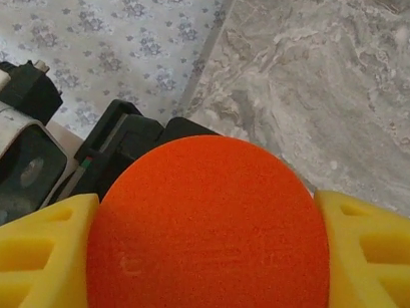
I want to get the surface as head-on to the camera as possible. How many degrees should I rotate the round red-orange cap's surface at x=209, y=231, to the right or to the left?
turn it to the left by 1°
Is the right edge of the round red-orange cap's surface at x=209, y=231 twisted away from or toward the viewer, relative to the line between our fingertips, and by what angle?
0°
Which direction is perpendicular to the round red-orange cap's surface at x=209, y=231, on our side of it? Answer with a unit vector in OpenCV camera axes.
[0.00, -0.22, -0.98]
